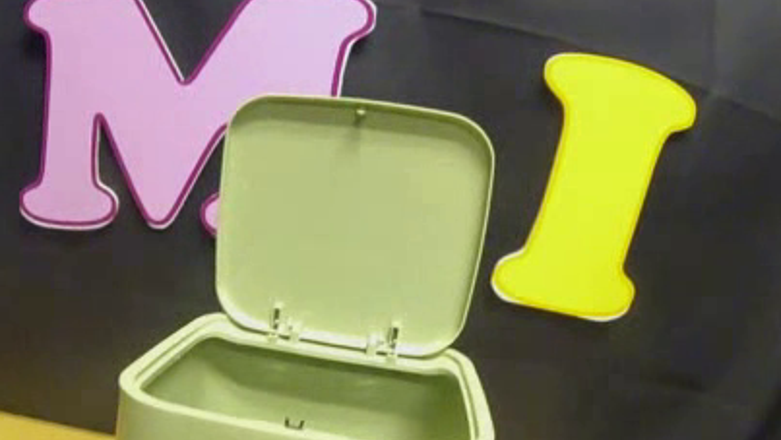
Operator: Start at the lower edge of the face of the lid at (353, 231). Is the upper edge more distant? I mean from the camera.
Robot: no
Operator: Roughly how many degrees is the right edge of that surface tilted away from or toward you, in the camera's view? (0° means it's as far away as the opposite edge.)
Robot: 7 degrees toward
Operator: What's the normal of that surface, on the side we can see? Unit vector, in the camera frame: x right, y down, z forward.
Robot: x=-0.06, y=0.13, z=-0.99
